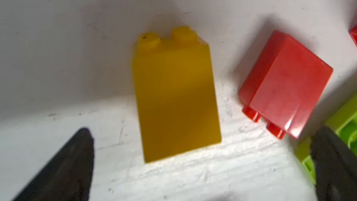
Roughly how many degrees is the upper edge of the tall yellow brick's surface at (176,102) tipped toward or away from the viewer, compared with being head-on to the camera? toward the viewer by 20°
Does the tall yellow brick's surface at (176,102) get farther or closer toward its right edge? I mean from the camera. farther
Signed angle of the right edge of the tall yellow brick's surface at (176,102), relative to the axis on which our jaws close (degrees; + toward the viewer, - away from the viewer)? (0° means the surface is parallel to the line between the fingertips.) -12
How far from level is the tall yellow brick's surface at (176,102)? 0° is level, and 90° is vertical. 1°
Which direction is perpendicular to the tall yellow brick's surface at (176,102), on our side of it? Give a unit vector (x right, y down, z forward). x=0.14, y=0.33, z=-0.93
